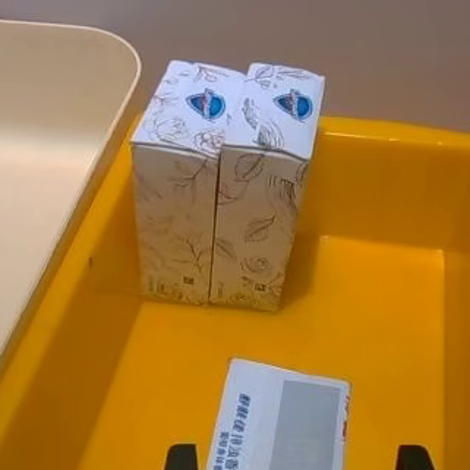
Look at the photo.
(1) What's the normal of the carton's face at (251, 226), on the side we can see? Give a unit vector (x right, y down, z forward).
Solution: [-0.16, 0.68, -0.71]
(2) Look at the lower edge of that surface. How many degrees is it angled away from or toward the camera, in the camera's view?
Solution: Away by 43°.
